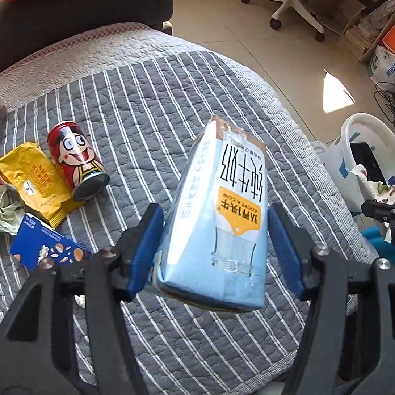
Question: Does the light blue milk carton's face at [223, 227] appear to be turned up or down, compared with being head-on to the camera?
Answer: Up.

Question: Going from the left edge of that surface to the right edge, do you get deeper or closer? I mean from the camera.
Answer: Deeper.

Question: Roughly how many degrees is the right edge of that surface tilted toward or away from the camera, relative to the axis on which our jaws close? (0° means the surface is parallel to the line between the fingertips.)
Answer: 29° away.

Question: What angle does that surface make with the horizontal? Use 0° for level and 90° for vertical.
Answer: 22°.

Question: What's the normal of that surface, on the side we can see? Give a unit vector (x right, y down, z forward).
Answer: [0.45, -0.44, -0.78]

